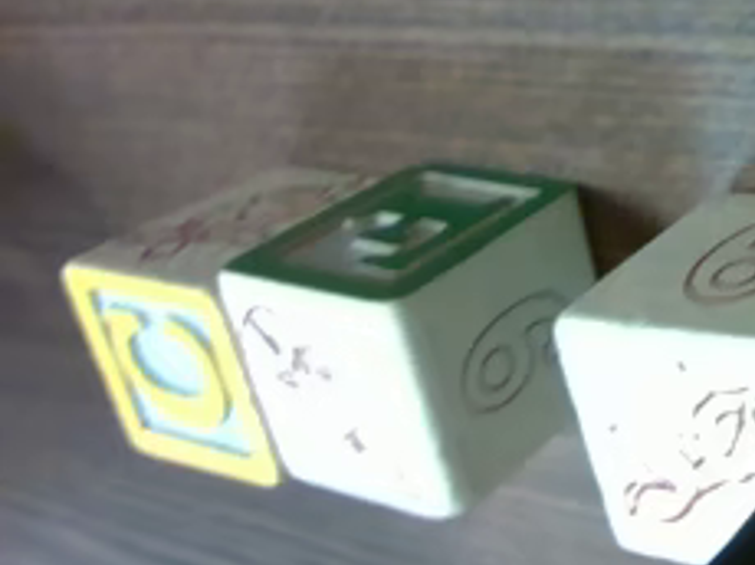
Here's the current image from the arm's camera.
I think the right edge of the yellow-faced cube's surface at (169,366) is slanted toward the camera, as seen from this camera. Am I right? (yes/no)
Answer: Yes
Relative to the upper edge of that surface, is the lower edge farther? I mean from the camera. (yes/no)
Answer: Yes
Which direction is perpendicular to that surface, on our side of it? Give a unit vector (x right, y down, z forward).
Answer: (-0.73, 0.47, -0.49)
